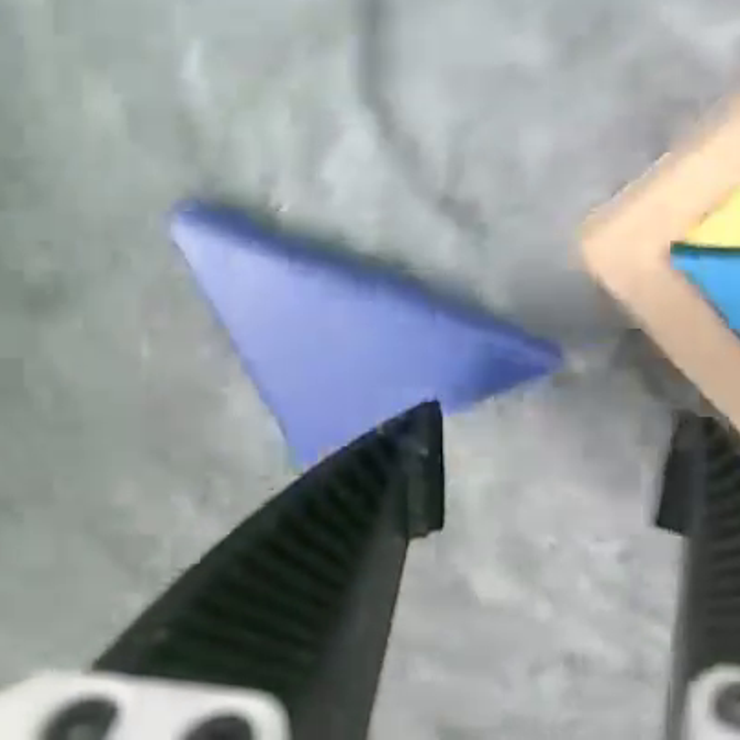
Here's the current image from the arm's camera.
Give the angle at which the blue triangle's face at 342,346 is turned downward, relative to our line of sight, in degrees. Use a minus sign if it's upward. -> 27
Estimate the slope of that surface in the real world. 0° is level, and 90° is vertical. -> 2 degrees
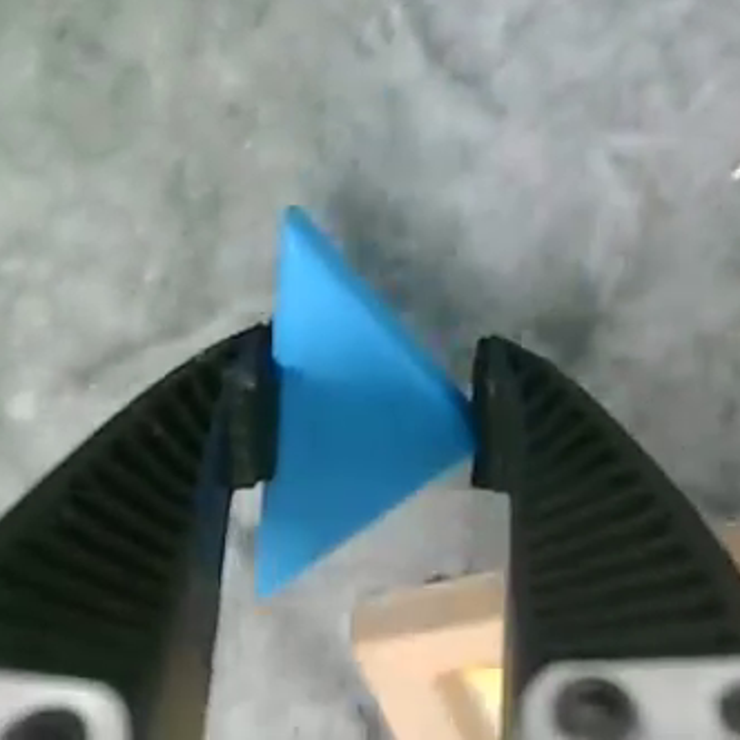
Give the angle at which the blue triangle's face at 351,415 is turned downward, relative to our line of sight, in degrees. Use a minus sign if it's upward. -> 29
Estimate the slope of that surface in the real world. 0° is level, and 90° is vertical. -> 11 degrees
